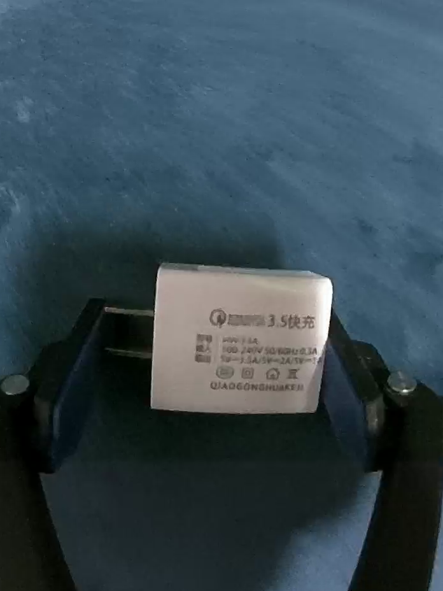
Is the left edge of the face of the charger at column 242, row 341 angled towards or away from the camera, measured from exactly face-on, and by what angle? Towards by 5°
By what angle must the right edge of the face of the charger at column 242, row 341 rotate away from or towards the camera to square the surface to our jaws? 0°
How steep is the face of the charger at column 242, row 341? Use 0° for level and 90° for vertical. 8°
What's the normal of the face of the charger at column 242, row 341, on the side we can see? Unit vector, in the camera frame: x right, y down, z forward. (0.04, 0.00, -1.00)
